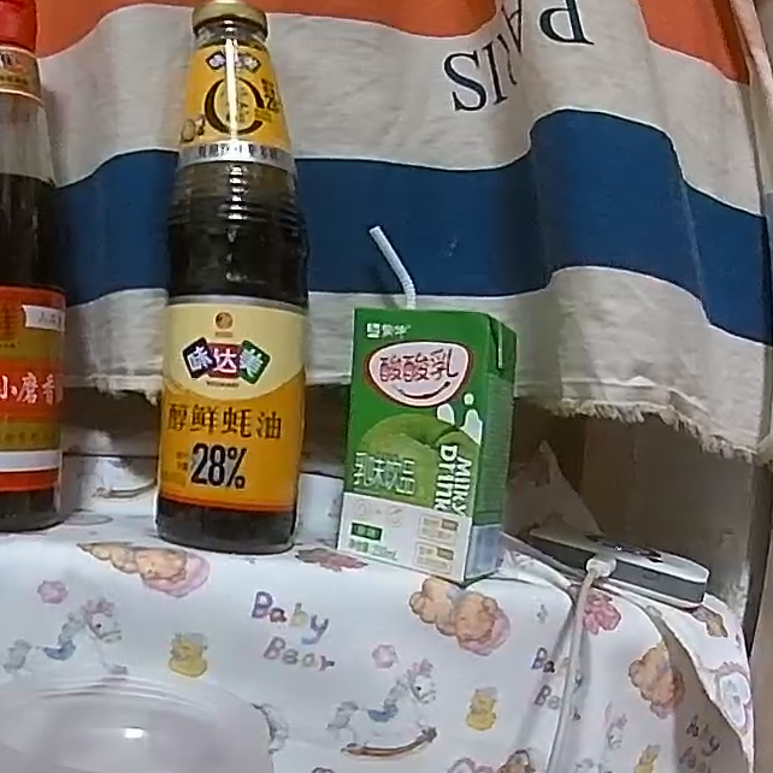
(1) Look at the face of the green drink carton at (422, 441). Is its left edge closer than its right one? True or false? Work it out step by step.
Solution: Normal (right, down, forward): (-0.45, -0.12, -0.89)
Result: false
